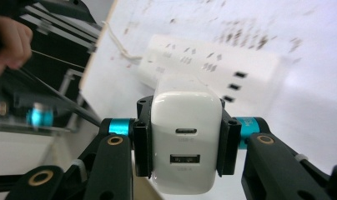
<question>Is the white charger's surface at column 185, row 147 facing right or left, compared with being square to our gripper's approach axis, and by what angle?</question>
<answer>Left by 3 degrees</answer>
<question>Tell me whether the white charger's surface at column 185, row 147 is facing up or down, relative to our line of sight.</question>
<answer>Down</answer>
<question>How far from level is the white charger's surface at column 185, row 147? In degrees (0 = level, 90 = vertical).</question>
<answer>51 degrees</answer>
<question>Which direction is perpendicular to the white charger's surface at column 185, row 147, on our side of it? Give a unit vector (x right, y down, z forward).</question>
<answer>(-0.01, 0.25, -0.97)</answer>
